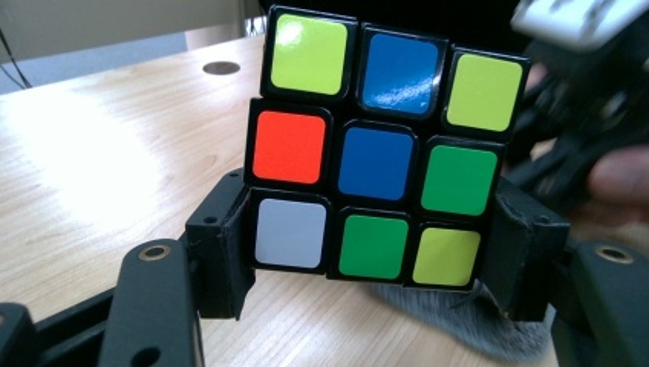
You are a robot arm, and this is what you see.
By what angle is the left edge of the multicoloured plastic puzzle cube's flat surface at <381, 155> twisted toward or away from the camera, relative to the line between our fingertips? 0°
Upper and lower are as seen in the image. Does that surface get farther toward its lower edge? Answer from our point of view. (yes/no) yes
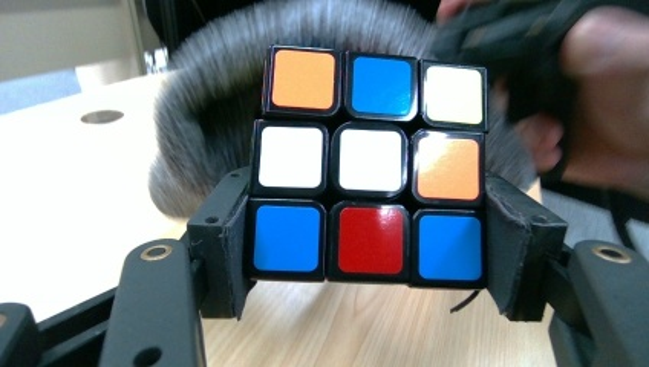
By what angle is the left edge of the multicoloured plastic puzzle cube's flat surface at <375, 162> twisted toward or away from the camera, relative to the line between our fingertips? 2° toward the camera
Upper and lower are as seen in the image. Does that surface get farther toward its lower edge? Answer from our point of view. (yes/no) no
